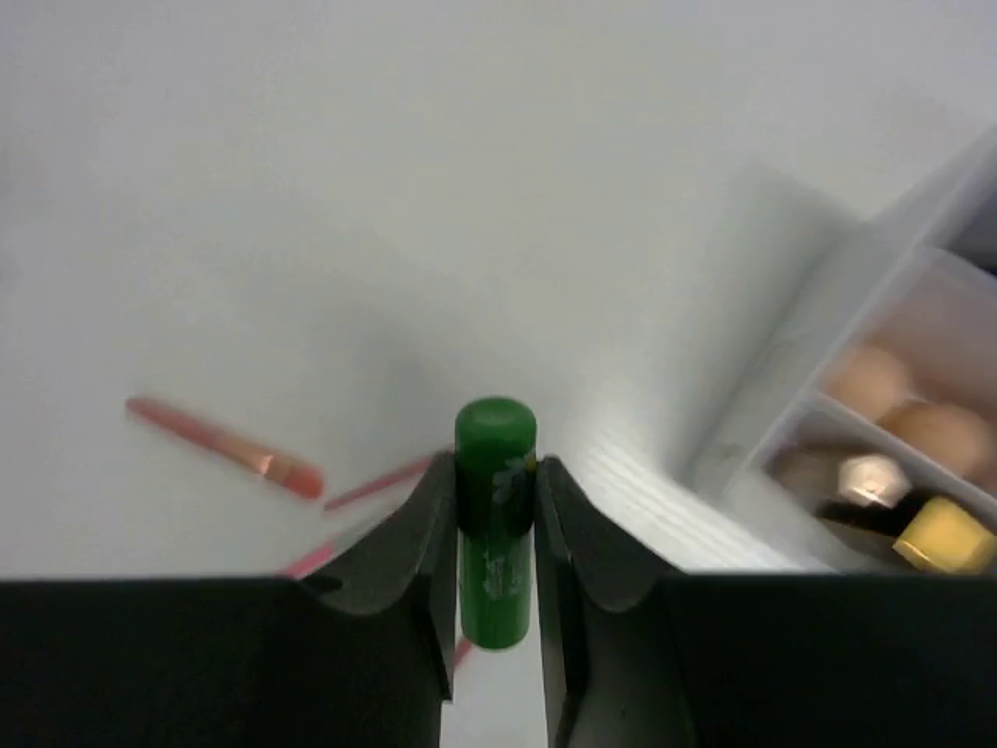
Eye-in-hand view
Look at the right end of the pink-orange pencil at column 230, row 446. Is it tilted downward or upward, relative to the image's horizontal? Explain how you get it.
Ends: right column 323, row 489; left column 128, row 399
Result: Downward.
